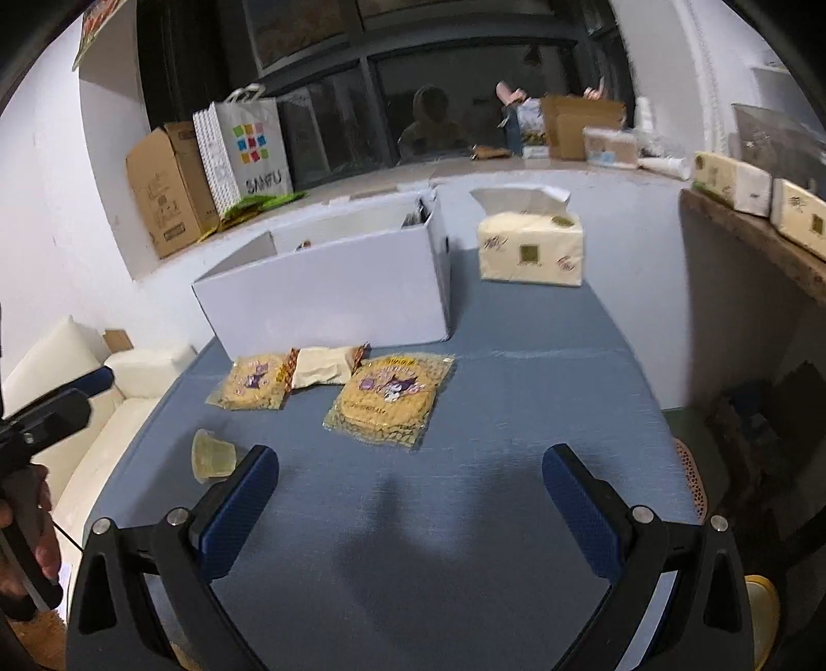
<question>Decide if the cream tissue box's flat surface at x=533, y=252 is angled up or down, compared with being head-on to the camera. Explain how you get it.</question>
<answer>Normal (right, down, forward): [-0.41, 0.56, -0.72]
Result: down</answer>
